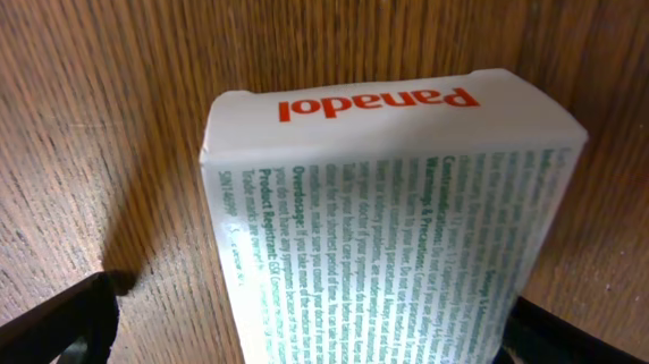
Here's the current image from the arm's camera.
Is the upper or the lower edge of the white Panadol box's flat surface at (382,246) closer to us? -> Upper.
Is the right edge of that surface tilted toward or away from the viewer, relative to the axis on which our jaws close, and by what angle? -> 0°.
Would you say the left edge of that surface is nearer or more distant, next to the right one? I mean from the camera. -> Nearer.
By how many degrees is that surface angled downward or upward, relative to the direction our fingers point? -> 2° down.
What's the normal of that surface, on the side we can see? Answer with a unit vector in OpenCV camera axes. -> (0.09, 0.53, -0.84)
